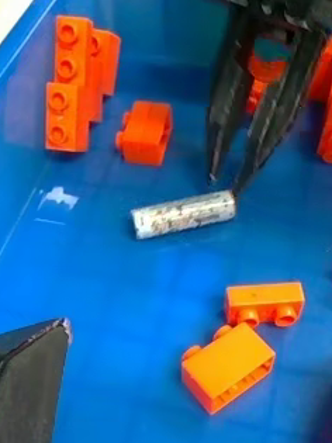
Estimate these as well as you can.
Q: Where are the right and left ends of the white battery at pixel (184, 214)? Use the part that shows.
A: (235, 203) and (133, 224)
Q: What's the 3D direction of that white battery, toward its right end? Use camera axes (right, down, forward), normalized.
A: [0.96, -0.20, 0.19]
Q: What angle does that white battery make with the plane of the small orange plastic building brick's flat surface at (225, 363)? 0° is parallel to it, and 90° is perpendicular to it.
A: 1 degree
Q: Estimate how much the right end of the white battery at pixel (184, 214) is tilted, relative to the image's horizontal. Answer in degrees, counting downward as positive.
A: -12
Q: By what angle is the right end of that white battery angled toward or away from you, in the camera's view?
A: 13 degrees away
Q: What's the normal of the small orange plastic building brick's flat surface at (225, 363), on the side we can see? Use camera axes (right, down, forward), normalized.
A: [-0.02, -0.66, -0.75]
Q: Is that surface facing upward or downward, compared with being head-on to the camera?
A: up
